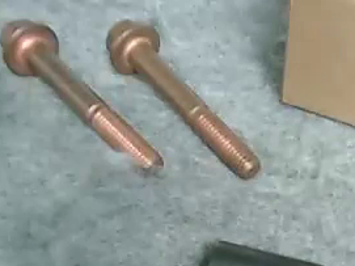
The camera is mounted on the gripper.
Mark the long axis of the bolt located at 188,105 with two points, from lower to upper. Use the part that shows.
255,174 and 112,27
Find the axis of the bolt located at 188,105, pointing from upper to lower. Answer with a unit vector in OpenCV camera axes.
x=0.59, y=0.61, z=-0.53
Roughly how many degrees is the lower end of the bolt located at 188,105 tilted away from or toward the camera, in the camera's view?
34° toward the camera.
